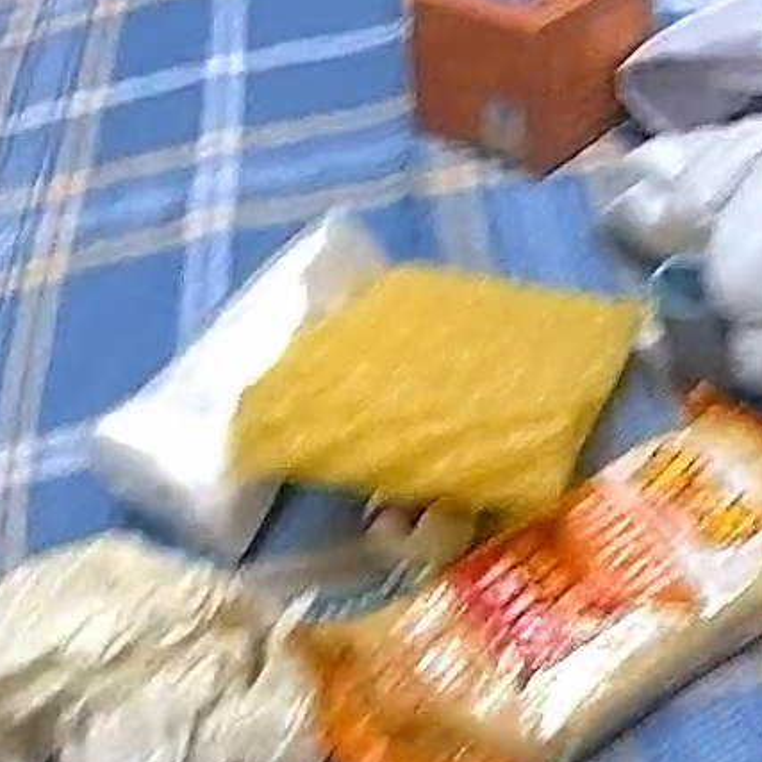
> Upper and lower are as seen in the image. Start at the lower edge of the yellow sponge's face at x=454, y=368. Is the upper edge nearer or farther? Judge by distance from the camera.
farther
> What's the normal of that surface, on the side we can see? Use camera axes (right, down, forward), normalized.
x=0.02, y=-0.89, z=-0.46
